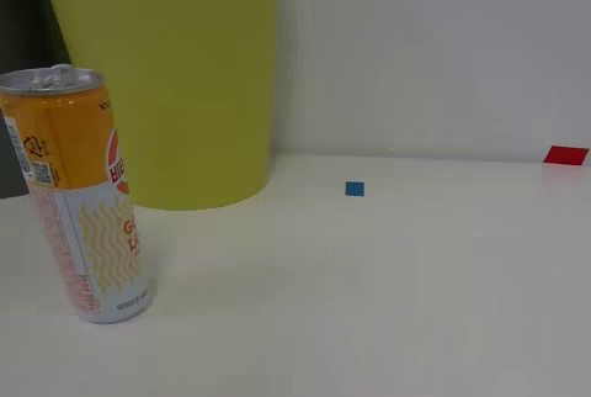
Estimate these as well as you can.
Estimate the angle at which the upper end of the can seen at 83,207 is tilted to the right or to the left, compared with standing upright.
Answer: 1 degree to the left.
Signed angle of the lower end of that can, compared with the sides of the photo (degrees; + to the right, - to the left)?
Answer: 16
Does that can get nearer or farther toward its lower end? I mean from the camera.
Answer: Farther.
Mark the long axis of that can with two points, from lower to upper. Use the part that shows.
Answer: 116,321 and 43,66
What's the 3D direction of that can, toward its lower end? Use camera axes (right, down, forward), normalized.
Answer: [-0.01, 0.93, 0.37]
